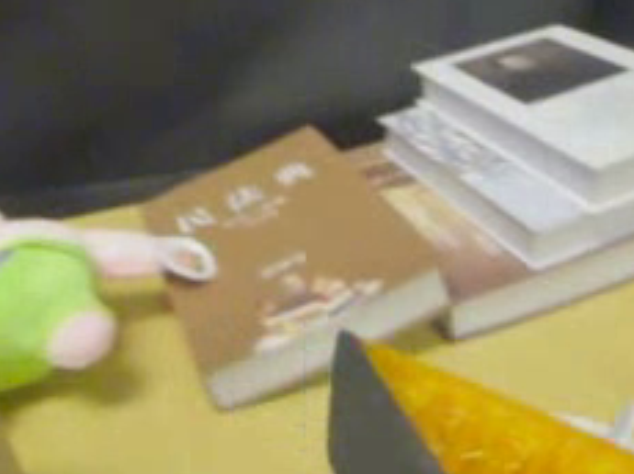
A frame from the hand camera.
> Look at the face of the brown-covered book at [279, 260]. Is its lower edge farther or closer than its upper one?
closer
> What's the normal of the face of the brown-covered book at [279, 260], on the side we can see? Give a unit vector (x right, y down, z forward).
x=-0.32, y=-0.77, z=-0.55
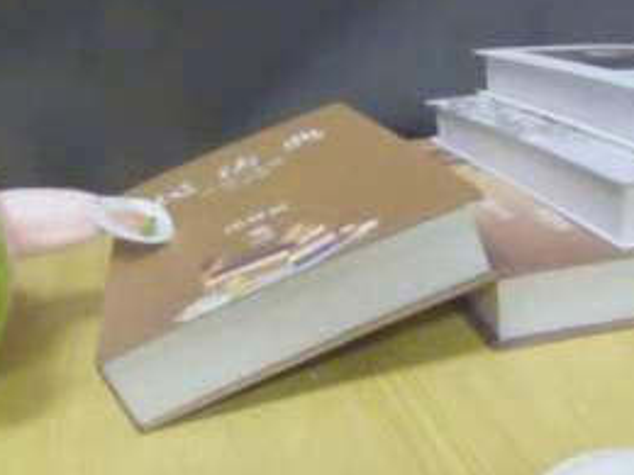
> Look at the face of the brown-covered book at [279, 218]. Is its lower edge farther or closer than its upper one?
closer
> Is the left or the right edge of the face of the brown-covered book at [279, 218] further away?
left
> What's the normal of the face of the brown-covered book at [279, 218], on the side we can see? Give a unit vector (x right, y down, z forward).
x=-0.37, y=-0.85, z=-0.37
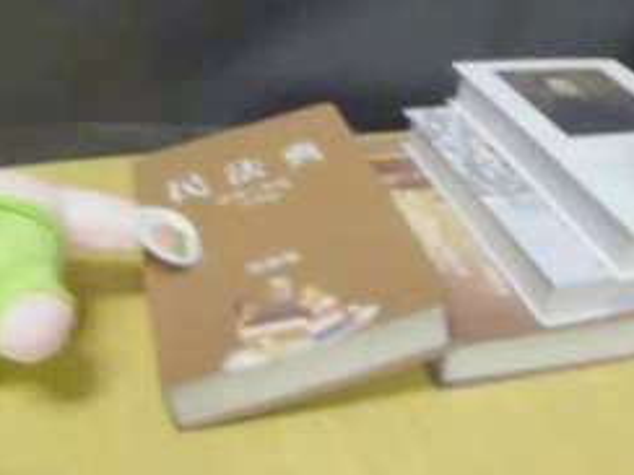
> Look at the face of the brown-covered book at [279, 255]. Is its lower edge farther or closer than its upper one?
closer
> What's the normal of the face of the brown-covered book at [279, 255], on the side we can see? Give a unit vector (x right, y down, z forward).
x=-0.19, y=-0.77, z=-0.61
